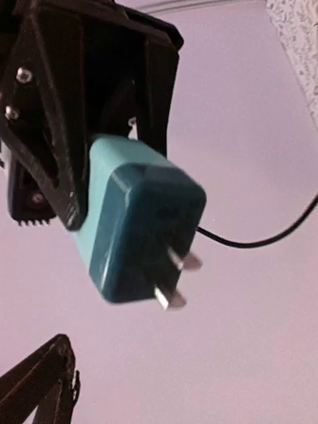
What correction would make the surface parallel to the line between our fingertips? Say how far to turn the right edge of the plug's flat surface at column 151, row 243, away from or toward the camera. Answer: turn it 28 degrees toward the camera
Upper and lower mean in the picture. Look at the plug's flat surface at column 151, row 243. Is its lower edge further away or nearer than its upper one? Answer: further away
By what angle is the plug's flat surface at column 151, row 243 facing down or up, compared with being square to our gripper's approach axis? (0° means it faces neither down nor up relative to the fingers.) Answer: 3 degrees down
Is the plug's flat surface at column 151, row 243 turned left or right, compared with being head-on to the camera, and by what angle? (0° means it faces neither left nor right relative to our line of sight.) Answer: 22 degrees right
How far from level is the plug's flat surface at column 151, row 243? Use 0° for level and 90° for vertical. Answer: 72 degrees
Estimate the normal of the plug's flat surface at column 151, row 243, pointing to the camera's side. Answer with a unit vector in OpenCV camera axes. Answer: [0.33, 0.47, -0.82]
